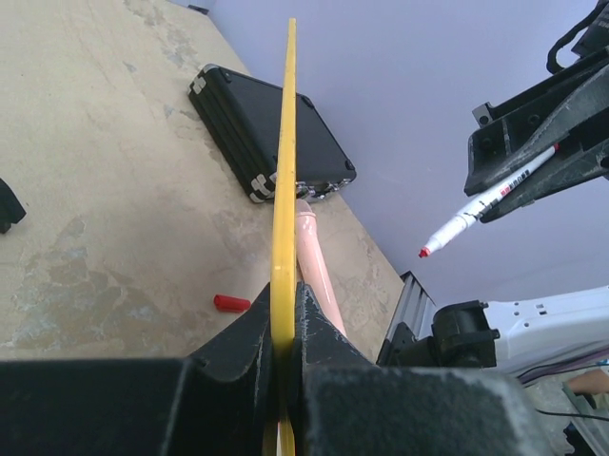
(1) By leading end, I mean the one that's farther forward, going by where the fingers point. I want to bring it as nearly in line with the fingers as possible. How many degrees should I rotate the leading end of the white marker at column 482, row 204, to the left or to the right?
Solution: turn it left by 52°
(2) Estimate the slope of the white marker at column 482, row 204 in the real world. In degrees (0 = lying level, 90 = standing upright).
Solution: 40°
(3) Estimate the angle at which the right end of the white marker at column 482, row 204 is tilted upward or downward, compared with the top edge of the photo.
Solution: up by 38°
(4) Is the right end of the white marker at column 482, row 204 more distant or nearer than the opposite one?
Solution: more distant
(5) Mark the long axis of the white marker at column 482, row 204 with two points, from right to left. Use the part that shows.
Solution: column 557, row 146 and column 418, row 255
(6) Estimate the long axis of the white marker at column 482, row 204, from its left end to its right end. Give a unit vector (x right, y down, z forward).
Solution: [0.79, -0.50, 0.36]
